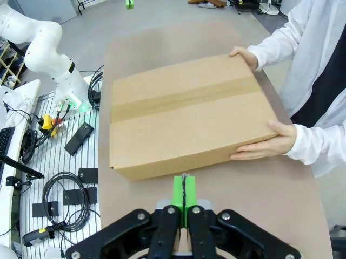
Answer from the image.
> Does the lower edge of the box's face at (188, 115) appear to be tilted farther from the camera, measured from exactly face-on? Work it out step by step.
Normal (right, down, forward): (-0.21, -0.47, -0.86)
Result: no
